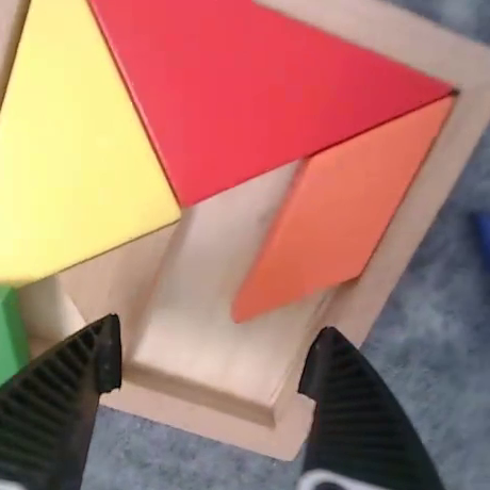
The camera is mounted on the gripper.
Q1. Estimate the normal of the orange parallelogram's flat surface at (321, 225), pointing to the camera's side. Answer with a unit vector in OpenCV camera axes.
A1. (0.13, 0.34, -0.93)

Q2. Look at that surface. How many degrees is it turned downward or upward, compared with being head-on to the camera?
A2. 18° down

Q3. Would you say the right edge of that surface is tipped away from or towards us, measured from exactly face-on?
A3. Away

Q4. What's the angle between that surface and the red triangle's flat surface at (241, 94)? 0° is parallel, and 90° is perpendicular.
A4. 4°

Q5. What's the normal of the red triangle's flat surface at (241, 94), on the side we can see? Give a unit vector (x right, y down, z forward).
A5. (0.17, 0.28, -0.94)

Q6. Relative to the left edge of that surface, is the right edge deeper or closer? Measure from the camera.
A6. Deeper

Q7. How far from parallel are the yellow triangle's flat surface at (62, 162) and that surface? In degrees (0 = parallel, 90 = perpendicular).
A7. 2°

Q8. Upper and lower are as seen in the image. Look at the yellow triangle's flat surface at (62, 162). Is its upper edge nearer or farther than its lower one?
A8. Nearer

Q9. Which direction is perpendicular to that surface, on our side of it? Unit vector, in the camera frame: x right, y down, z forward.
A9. (0.14, 0.30, -0.94)

